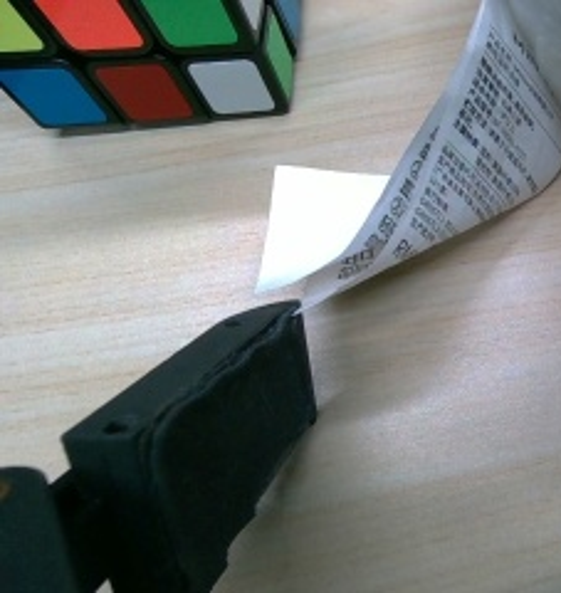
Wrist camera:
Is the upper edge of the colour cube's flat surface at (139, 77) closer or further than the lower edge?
closer
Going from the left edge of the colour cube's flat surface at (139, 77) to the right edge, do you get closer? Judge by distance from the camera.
yes
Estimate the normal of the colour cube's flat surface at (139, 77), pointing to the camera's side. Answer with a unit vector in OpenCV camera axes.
(-0.08, 0.88, -0.47)
